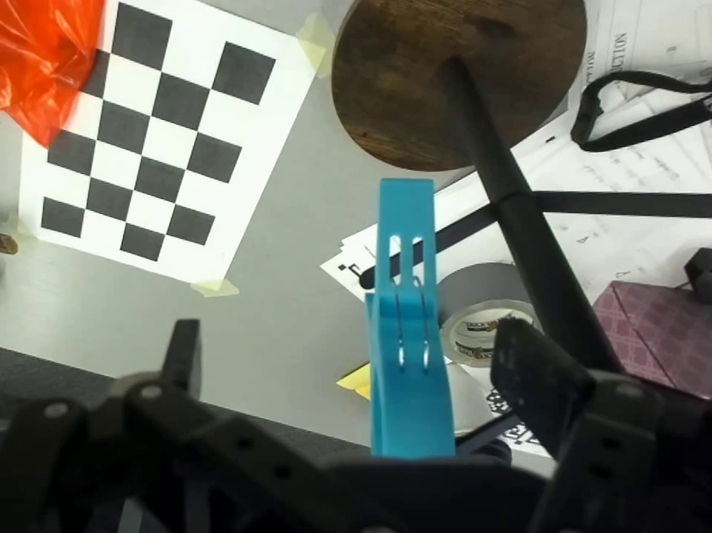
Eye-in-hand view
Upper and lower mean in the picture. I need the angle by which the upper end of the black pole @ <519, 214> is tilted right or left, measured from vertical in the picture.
Left by 26 degrees.
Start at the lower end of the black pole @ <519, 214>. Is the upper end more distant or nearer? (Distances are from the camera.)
More distant.
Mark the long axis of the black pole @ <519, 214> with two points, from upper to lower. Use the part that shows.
<445, 62> and <598, 378>
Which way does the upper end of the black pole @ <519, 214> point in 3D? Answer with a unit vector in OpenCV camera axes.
(-0.07, -0.67, 0.73)
